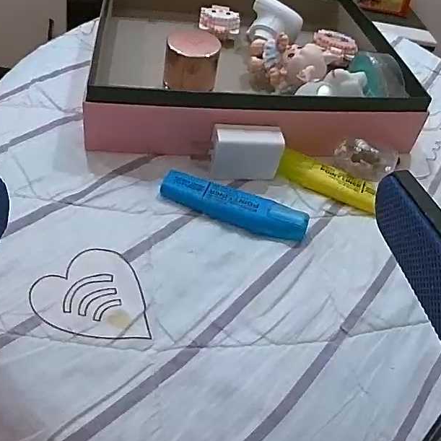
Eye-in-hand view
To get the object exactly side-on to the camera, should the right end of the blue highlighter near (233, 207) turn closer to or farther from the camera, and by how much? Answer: turn it 6° farther from the camera
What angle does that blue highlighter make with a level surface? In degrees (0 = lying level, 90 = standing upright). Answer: 1°
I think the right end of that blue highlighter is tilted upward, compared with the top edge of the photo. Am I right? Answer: no
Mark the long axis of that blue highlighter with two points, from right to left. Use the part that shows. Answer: (306, 232) and (161, 179)
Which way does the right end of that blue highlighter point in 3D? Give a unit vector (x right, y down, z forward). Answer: x=0.92, y=0.36, z=-0.12
